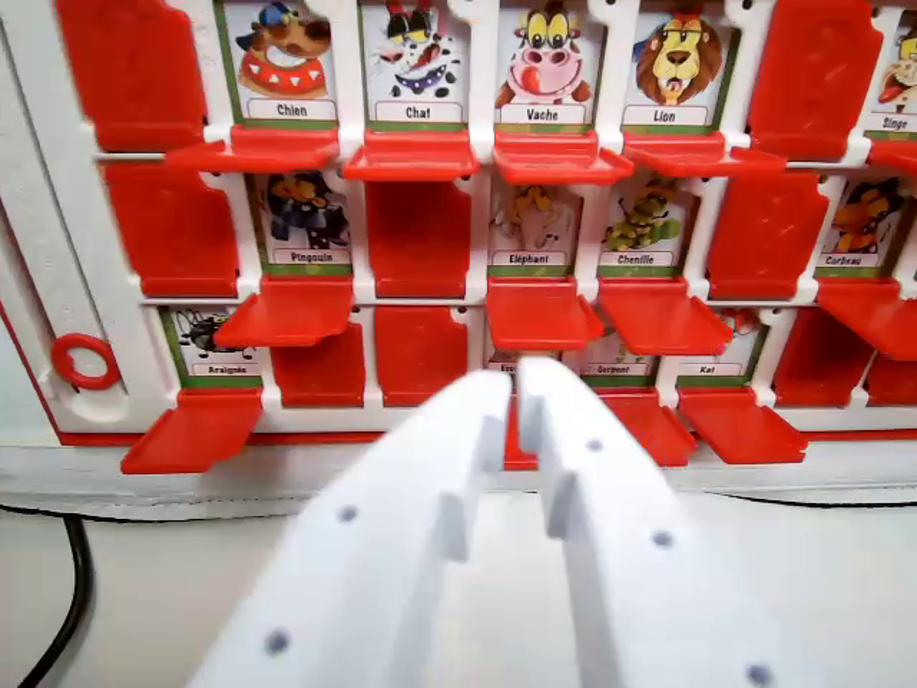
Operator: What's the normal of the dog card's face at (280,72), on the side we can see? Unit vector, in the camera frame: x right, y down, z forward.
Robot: [0.03, 0.53, -0.85]
